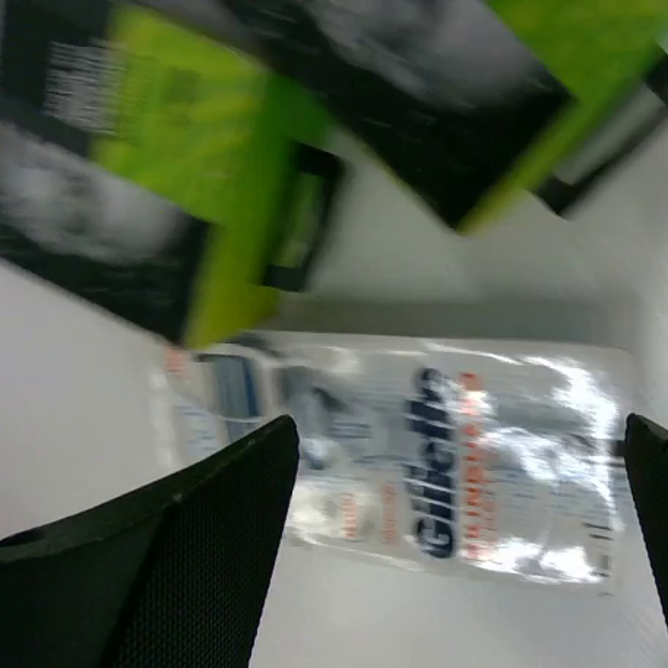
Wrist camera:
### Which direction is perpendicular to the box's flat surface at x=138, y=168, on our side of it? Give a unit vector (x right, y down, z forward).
x=-0.40, y=0.27, z=-0.88

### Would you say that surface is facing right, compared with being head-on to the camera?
Nope.

